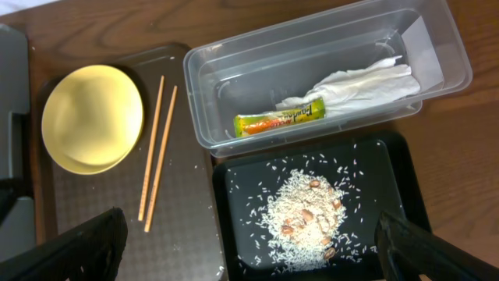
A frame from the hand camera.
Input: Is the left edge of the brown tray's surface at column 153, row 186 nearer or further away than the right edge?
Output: further away
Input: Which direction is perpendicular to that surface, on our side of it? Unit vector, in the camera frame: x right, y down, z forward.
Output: (-0.13, -0.13, -0.98)
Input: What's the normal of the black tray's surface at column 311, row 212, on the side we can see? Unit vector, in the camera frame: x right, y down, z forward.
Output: (-0.13, -0.15, -0.98)
